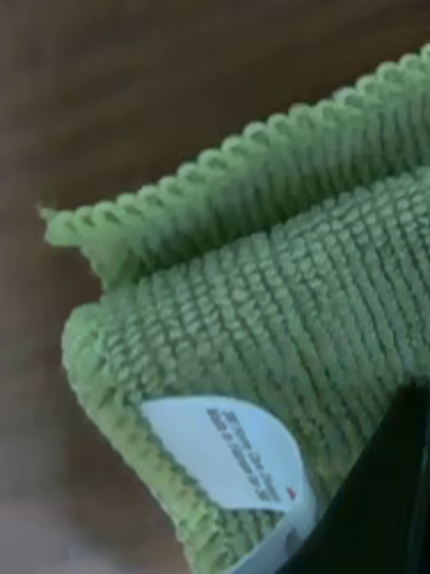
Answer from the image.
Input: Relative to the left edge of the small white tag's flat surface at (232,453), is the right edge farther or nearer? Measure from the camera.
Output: nearer
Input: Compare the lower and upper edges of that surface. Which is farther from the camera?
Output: lower
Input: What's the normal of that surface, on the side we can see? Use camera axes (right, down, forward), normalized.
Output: [-0.22, 0.60, -0.77]
